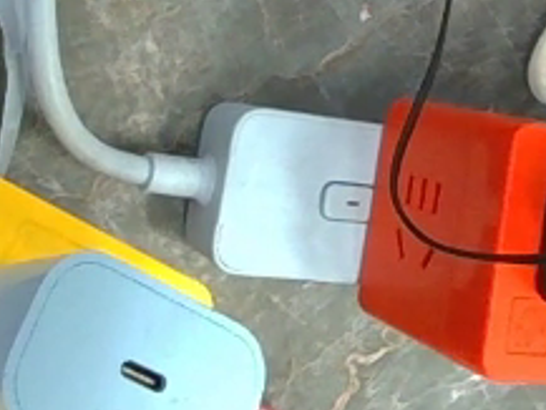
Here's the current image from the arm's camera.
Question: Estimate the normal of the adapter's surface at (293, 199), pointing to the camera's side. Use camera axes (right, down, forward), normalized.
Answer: (0.38, 0.18, -0.91)

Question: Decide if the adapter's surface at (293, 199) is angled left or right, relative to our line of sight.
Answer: Right

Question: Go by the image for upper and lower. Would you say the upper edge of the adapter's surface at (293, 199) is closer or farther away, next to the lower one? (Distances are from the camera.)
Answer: Closer

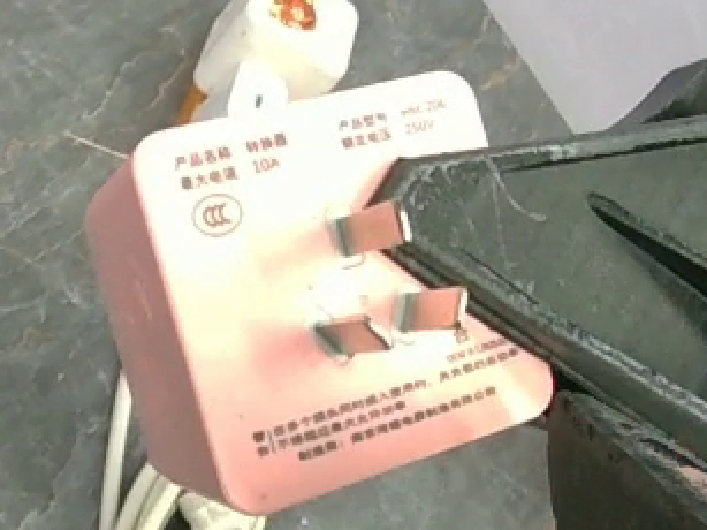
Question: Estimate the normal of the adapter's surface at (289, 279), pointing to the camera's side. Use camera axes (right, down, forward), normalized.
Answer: (0.35, -0.16, -0.92)

